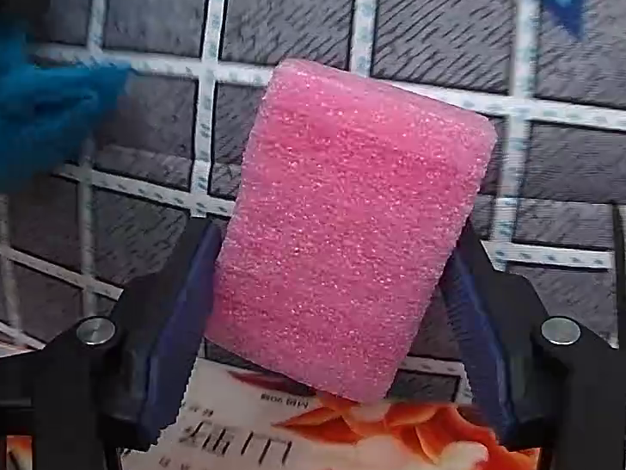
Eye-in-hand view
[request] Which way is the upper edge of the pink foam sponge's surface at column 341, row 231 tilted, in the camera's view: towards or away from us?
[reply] towards us
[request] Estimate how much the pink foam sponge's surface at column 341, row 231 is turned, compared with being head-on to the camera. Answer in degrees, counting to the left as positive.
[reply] 10
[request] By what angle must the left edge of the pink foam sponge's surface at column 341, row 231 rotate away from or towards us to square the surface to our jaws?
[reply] turn it 12 degrees towards us
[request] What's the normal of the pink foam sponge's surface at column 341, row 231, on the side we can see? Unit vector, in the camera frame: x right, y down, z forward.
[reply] [-0.22, 0.30, -0.93]
